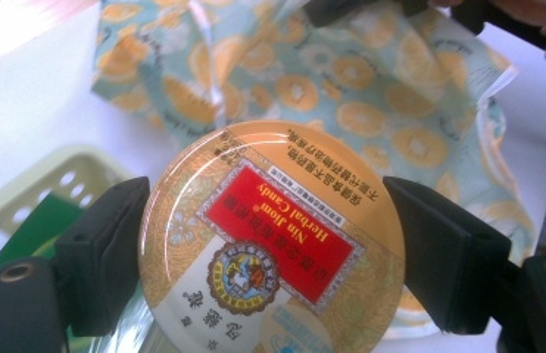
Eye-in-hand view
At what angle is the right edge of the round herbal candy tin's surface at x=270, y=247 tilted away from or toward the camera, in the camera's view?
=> Away from the camera by 6 deg.
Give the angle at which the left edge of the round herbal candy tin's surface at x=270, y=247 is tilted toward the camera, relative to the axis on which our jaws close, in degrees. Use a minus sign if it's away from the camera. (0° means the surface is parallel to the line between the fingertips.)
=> -1
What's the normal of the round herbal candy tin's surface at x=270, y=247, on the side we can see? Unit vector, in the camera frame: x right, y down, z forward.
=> x=0.11, y=-0.26, z=-0.96
